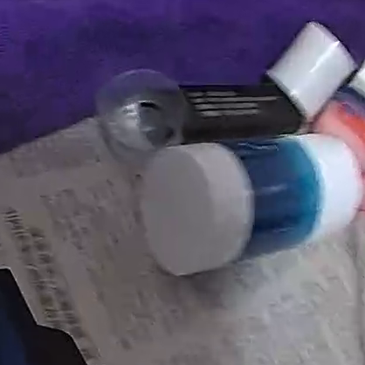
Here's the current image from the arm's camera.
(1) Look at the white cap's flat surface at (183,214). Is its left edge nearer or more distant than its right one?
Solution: more distant
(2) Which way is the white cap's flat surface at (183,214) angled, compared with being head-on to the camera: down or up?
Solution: down
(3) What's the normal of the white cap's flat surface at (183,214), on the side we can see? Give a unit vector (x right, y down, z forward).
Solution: (-0.74, 0.12, -0.66)
